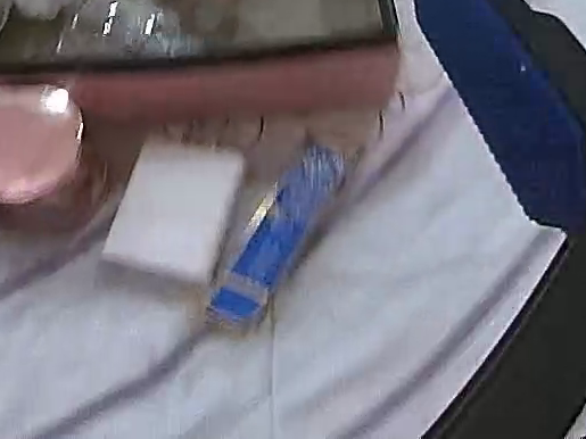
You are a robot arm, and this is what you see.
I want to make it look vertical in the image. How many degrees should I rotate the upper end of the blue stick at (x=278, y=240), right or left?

turn it 31 degrees left

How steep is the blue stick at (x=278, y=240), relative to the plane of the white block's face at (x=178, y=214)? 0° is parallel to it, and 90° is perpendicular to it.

1 degree

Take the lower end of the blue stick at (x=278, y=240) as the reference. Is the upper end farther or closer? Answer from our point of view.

farther

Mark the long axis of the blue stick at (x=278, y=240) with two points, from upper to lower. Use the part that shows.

(x=330, y=149) and (x=222, y=327)

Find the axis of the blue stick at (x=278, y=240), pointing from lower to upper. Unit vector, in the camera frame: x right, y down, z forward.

[0.44, -0.87, 0.21]

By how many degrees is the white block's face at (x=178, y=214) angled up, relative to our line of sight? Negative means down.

16

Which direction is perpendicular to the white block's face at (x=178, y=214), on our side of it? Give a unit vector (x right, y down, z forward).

[0.00, -0.26, -0.97]

